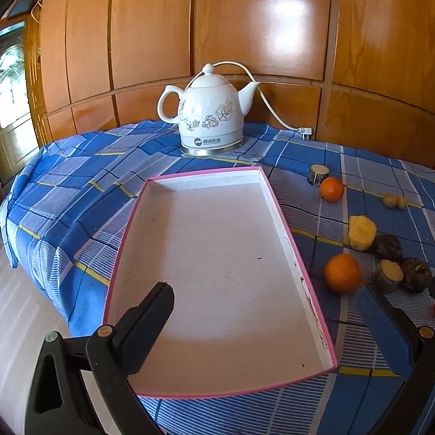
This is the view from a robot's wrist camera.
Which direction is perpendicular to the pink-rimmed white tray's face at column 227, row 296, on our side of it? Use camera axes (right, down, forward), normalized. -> [-0.10, -0.76, -0.64]
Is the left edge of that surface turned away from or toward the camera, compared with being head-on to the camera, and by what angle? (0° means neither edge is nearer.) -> Away from the camera by 6 deg
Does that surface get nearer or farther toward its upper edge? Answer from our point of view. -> Farther
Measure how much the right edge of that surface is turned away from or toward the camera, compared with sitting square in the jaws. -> Away from the camera by 2 deg
